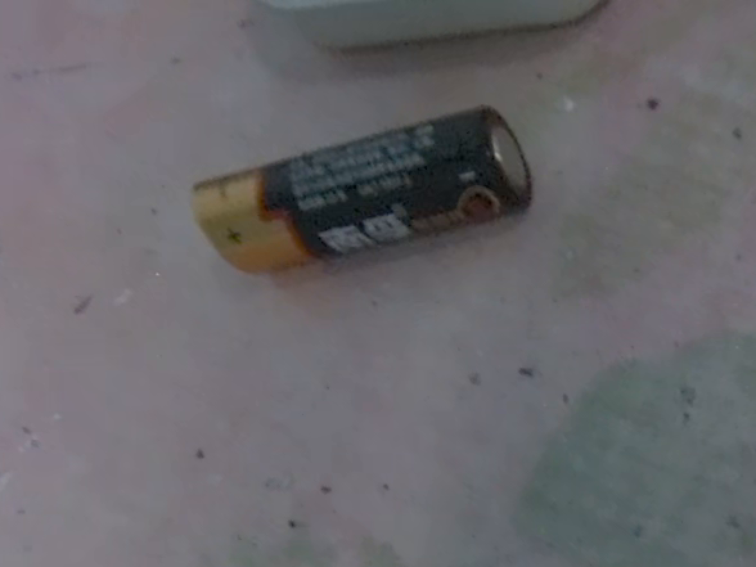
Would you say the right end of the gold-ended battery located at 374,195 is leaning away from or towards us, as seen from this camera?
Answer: towards us
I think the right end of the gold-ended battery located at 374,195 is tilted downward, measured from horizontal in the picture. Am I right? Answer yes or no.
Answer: no
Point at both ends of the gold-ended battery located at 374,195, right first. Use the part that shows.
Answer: 525,154 and 208,241
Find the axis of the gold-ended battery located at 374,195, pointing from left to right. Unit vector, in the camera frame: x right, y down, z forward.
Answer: [0.80, -0.31, -0.52]
